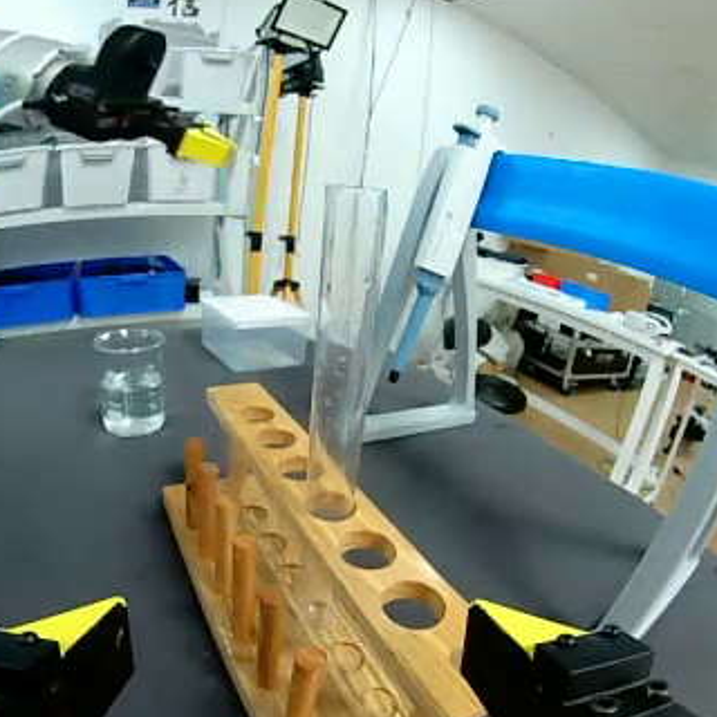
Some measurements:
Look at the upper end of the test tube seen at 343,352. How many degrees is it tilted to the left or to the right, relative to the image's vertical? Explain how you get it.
Ends: upper 358,186; lower 326,518
Result: 6° to the right
